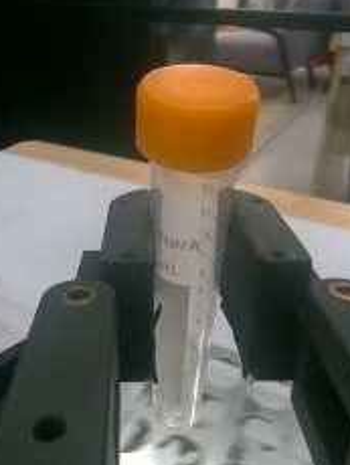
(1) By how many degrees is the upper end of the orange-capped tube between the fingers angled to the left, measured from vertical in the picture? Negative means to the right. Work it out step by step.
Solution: Ends: upper [206, 65]; lower [176, 428]
Result: -5
